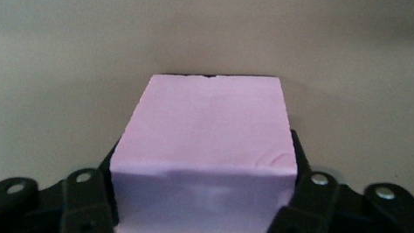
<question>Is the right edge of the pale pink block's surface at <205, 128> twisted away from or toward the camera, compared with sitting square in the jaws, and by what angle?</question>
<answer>2° away</answer>
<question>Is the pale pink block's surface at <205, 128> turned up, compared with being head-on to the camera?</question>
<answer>yes</answer>
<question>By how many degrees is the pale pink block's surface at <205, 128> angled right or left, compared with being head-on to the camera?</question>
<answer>2° left</answer>
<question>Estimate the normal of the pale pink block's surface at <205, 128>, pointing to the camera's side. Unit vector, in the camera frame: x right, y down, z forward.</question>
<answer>(-0.02, -0.79, -0.62)</answer>
